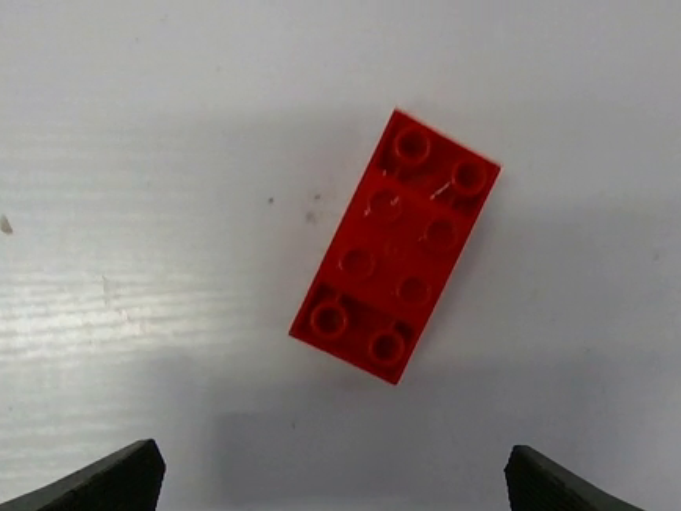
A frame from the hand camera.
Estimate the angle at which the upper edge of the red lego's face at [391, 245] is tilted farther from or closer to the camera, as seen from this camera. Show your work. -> Normal (right, down, forward): (0.06, -0.11, -0.99)
Result: 7° farther
